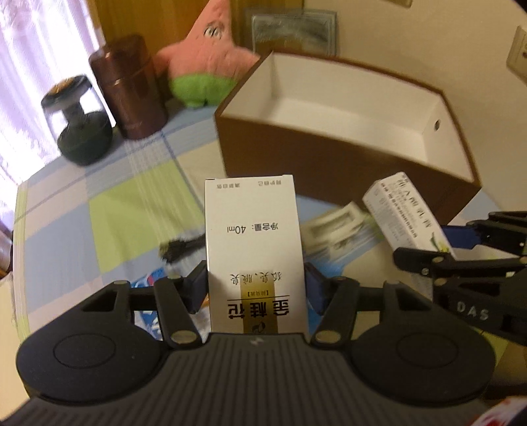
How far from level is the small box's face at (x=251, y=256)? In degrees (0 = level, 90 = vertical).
17°
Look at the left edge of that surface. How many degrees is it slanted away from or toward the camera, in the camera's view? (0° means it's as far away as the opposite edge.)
0°
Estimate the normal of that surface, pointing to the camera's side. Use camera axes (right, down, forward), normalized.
(0.05, -0.25, -0.97)
